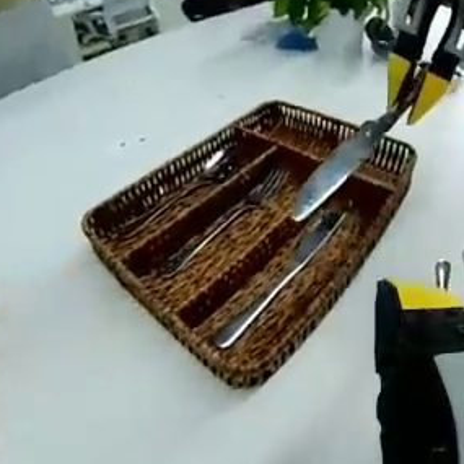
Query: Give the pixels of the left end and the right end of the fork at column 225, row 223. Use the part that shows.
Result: column 163, row 272 and column 285, row 171
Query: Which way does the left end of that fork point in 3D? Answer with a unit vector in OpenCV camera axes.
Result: x=-0.68, y=0.58, z=-0.44
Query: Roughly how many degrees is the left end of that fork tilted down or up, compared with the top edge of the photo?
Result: 40° down.
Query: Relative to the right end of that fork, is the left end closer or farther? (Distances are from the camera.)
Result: Closer.
